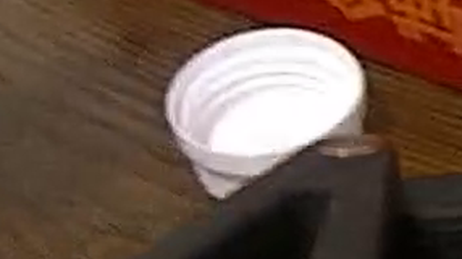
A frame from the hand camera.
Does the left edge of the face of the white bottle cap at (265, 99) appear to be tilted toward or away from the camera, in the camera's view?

Away

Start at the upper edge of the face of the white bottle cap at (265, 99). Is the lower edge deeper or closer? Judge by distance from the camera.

Closer

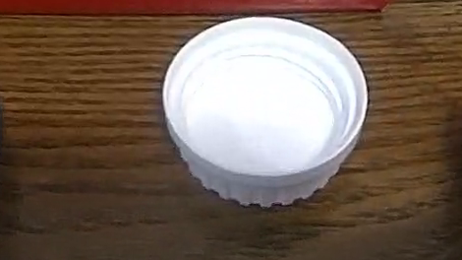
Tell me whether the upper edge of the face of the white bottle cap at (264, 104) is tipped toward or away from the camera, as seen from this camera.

Away

